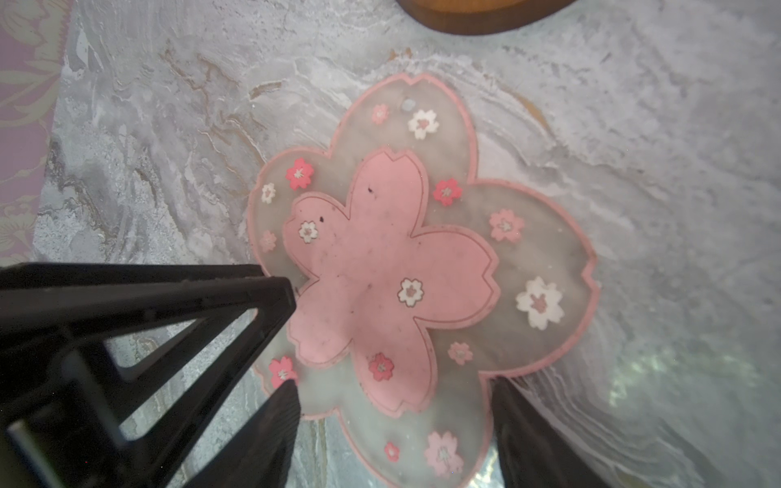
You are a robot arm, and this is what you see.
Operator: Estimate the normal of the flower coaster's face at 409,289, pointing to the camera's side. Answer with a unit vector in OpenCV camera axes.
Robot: [-0.40, -0.02, -0.92]
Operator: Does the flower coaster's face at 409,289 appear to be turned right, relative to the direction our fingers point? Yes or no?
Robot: no
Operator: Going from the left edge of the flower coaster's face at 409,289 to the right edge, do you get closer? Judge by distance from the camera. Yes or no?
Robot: yes
